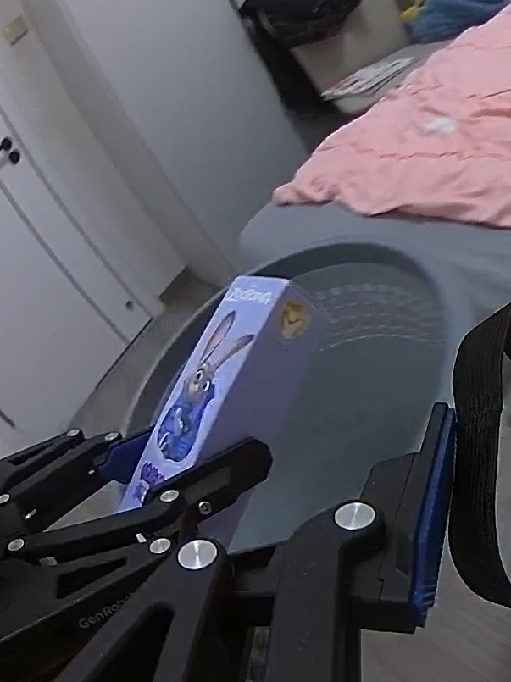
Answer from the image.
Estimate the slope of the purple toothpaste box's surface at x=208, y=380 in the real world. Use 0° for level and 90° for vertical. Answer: 9°
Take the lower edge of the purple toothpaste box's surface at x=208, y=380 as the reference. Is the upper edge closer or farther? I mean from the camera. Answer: farther
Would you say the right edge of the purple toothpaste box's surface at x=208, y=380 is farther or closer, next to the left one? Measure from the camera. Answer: closer
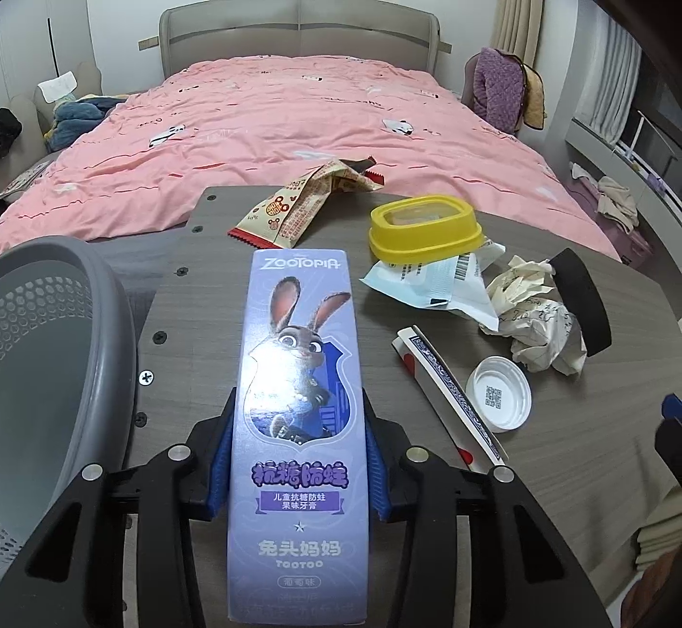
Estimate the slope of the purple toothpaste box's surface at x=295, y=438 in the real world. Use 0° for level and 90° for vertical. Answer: 1°
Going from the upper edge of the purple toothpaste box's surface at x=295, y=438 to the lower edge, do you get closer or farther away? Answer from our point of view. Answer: closer
